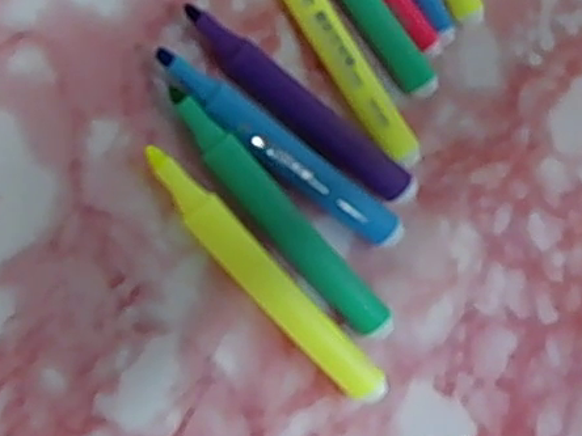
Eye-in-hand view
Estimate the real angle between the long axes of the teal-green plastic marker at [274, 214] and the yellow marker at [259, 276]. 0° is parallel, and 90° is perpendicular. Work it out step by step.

Ends: lower [385, 333]; upper [169, 90]
Axis, upper to lower (right, down, forward): x=0.65, y=0.73, z=0.23
Other ends: upper [146, 148]; lower [380, 399]
Other axis, lower to upper: x=-0.65, y=-0.73, z=-0.23
Result: 0°.

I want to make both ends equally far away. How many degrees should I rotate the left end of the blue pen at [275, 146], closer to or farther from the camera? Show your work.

Ends: left [157, 49]; right [397, 240]
Axis, right to left (right, down, forward): x=-0.74, y=-0.54, z=-0.40
Result: Turn it 21° farther from the camera.

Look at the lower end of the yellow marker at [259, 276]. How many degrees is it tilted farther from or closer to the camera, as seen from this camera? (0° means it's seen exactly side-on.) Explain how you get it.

Ends: lower [380, 399]; upper [146, 148]
Axis, upper to lower (right, down, forward): x=0.65, y=0.73, z=0.23
Result: 15° farther.

